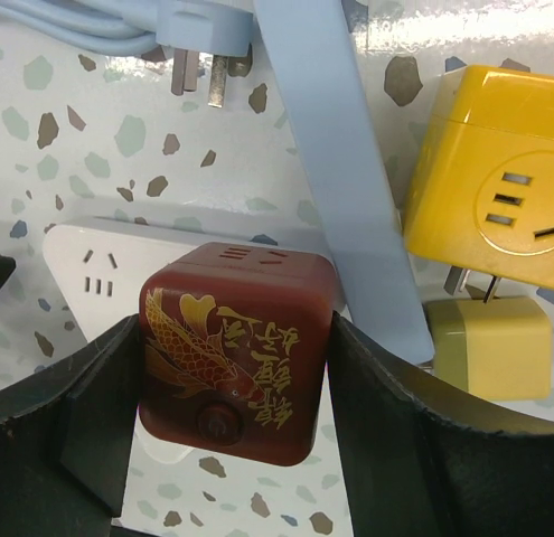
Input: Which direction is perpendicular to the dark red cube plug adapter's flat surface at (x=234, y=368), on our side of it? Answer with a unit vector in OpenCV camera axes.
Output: x=-0.14, y=0.24, z=-0.96
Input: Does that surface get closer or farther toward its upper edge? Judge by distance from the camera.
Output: Closer.
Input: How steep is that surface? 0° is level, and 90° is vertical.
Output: 8°.
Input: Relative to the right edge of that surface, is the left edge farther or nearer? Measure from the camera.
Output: Farther.
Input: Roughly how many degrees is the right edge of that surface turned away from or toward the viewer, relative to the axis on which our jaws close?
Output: Toward the viewer by 13°.
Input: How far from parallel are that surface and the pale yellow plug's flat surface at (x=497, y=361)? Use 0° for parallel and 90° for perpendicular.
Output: 6°.
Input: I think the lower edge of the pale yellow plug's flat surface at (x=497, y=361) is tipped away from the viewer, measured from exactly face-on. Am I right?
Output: Yes.
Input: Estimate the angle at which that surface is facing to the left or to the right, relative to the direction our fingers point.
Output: To the left by 19°.
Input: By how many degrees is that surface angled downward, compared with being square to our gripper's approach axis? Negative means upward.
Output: -30
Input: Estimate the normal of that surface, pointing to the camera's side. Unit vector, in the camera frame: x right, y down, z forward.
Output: x=-0.21, y=0.31, z=-0.93
